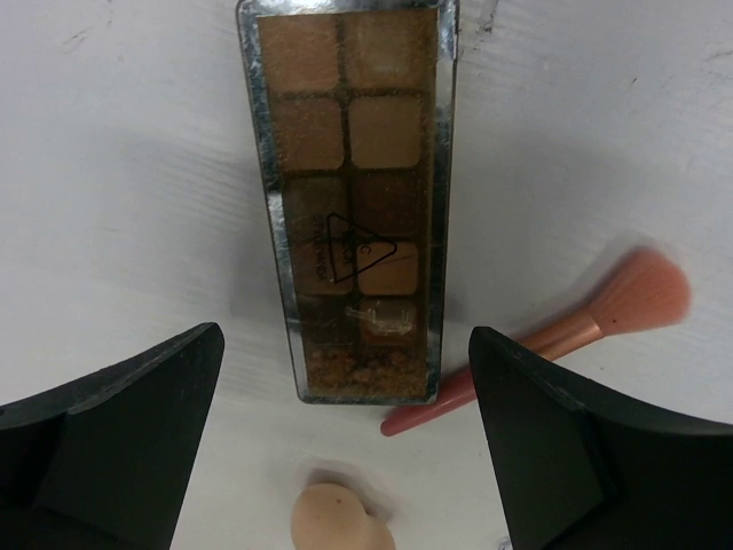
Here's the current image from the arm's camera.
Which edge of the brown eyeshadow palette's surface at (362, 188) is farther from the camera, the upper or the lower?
the lower edge
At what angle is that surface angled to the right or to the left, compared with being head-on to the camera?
3° to the left
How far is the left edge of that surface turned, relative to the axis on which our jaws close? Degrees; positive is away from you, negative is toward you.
3
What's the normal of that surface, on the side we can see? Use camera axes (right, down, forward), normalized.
[-0.05, 0.49, -0.87]
